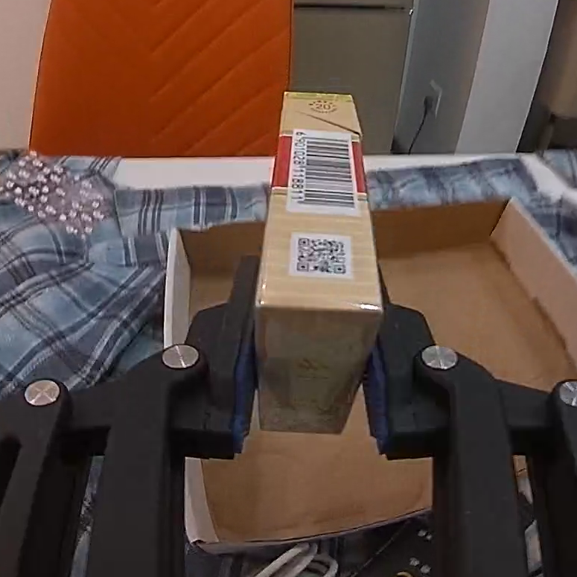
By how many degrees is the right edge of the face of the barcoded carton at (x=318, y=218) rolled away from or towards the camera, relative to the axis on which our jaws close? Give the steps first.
Normal (right, down, forward): x=0.04, y=-0.64, z=-0.77
Line between the fingertips: x=1.00, y=0.01, z=-0.02
Result: away by 3°
